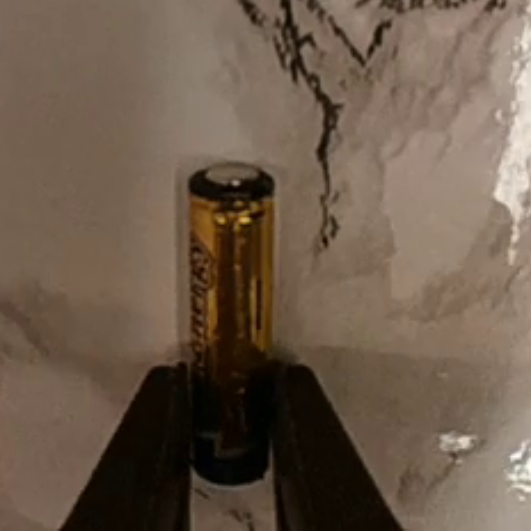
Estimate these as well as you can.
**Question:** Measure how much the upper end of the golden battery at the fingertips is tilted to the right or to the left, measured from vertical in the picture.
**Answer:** 0 deg

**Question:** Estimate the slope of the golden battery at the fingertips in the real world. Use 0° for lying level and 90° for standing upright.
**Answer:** 2 deg

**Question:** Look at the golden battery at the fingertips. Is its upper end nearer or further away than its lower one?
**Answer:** Nearer

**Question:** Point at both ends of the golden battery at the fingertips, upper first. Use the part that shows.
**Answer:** (x=232, y=163) and (x=231, y=484)

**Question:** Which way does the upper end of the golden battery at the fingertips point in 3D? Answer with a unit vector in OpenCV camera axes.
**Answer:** x=0.01, y=-0.93, z=-0.36

